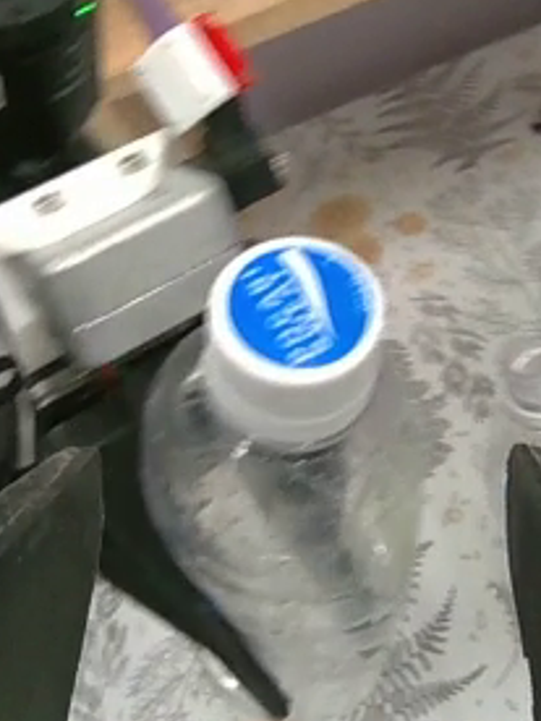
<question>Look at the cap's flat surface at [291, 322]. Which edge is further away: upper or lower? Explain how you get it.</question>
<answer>Normal (right, down, forward): [-0.02, -0.36, -0.93]
Result: the upper edge</answer>
